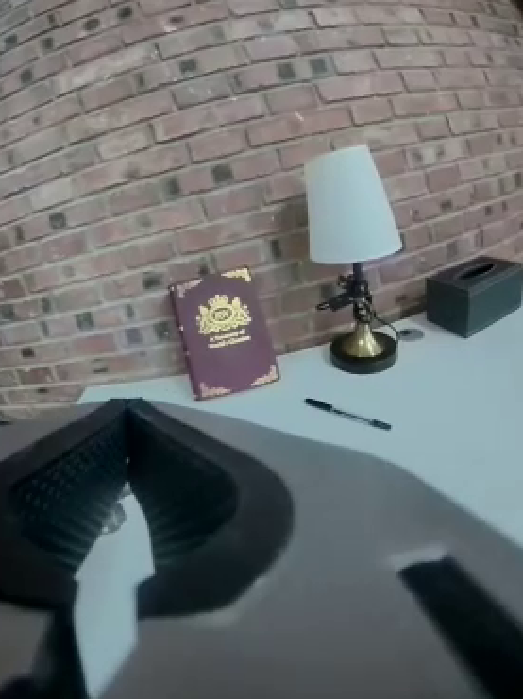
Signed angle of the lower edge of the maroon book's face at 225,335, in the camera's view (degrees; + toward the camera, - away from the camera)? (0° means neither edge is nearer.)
2
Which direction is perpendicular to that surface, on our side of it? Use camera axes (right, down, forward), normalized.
[0.25, 0.00, -0.97]
